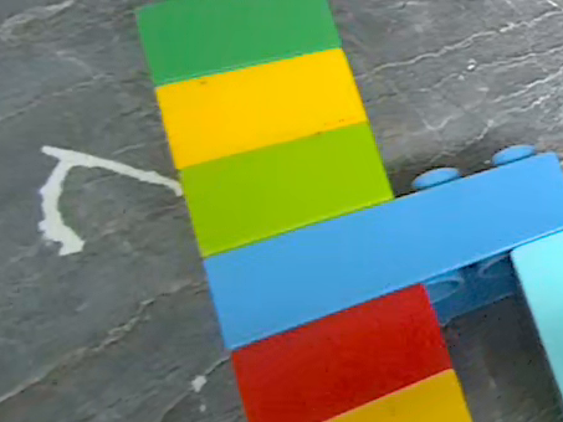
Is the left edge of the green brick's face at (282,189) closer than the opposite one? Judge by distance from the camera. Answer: no
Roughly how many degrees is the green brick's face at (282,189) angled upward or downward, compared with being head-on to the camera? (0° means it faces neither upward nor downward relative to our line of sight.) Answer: 24° up
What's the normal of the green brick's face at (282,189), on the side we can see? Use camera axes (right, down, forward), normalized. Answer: (-0.24, -0.38, -0.90)
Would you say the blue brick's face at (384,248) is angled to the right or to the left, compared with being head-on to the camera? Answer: left
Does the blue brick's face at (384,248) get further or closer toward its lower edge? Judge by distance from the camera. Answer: closer
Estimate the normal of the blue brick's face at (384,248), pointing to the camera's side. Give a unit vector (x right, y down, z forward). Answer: (-0.23, -0.38, -0.89)
